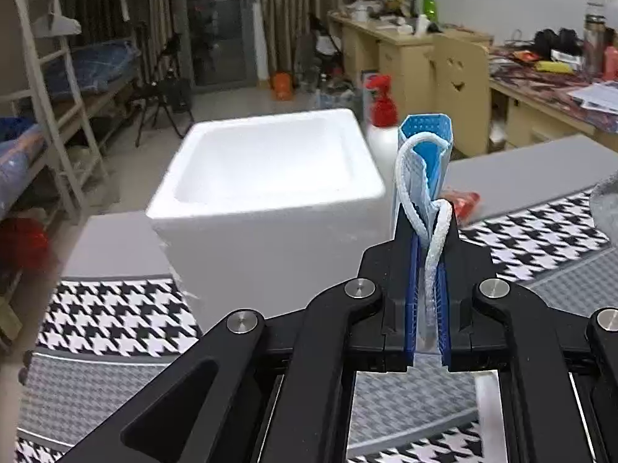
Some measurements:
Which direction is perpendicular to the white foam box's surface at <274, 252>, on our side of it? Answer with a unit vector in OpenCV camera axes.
[0.05, 0.59, -0.80]
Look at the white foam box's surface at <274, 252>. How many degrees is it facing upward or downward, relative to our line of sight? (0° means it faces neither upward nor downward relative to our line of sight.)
40° down
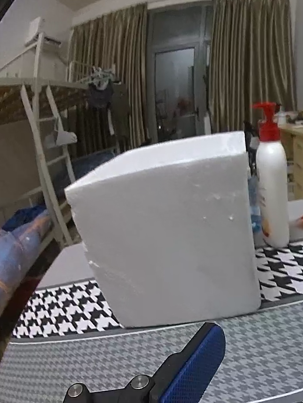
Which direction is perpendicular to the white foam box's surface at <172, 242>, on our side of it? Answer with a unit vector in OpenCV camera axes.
[-0.28, 0.34, -0.90]
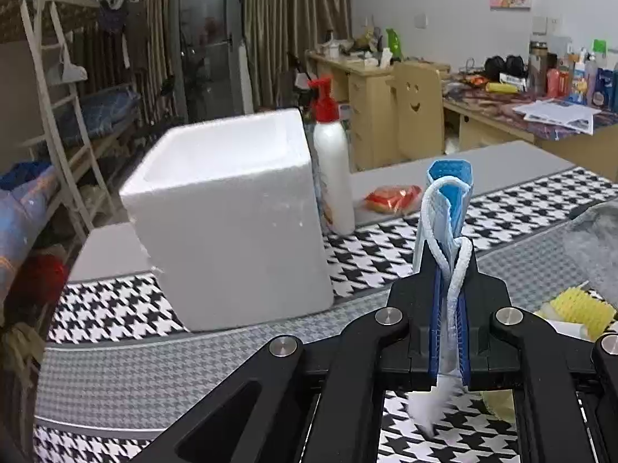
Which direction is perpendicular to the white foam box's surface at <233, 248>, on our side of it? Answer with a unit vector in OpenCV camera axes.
[0.11, 0.54, -0.83]
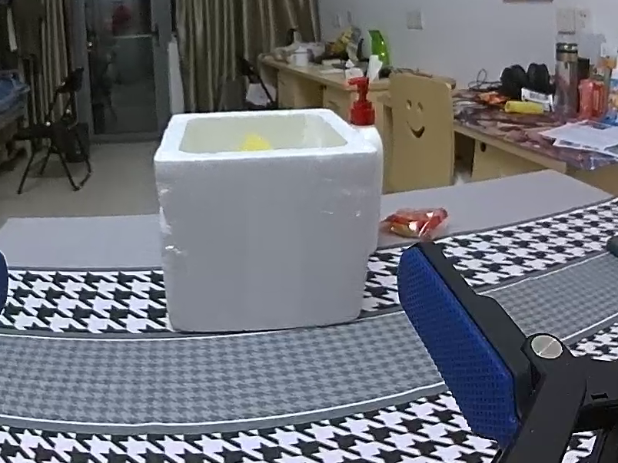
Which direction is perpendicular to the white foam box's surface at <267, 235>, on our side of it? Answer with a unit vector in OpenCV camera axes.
[0.18, 0.43, -0.89]
